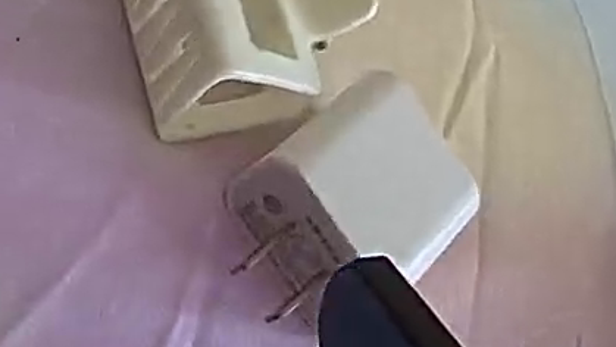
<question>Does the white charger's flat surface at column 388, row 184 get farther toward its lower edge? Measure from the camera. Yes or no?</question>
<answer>No.</answer>
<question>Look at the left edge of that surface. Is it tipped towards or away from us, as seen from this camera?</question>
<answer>Towards.</answer>
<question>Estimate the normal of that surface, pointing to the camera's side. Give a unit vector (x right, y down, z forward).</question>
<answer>x=0.57, y=-0.35, z=-0.75</answer>
